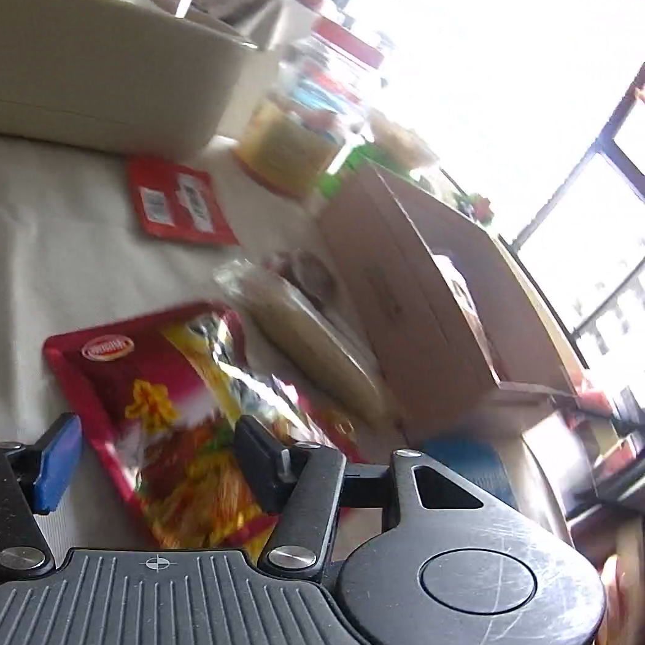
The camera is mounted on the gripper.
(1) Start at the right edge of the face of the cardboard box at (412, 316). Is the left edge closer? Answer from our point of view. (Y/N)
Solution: N
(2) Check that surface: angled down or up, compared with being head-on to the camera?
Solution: up
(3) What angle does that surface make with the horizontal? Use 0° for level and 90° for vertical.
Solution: 88°
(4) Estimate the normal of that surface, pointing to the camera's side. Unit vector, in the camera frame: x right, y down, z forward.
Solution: x=-0.70, y=-0.17, z=-0.69
